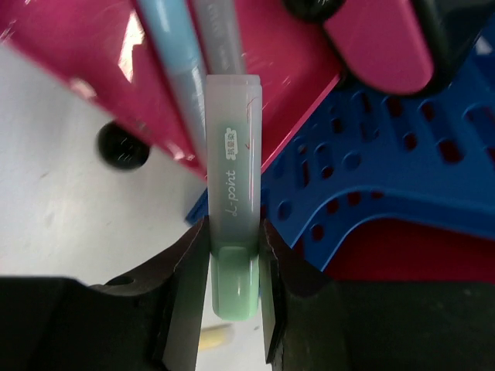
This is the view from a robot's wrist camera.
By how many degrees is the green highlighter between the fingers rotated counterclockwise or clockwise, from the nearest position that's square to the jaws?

1° counterclockwise

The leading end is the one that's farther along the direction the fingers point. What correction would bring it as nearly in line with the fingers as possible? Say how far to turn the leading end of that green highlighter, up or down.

turn it 57° down

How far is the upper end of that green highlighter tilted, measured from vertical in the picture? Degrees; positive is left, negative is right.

1

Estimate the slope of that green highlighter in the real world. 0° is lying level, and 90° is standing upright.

5°

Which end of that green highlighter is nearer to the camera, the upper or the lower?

upper

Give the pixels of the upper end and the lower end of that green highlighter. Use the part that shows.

231,75 and 237,320

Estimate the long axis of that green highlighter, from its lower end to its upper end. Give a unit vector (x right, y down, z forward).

(-0.01, -0.96, -0.29)

